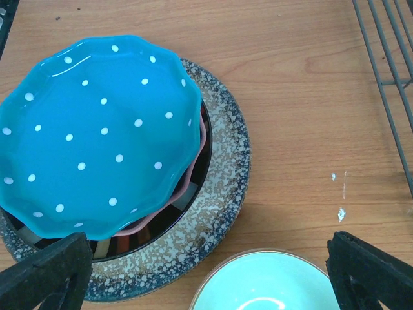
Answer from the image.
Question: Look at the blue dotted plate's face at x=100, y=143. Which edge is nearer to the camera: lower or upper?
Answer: Lower

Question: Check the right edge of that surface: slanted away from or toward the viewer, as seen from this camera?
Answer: Toward

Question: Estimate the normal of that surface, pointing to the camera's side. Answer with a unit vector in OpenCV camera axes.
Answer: x=-0.10, y=-0.31, z=-0.95

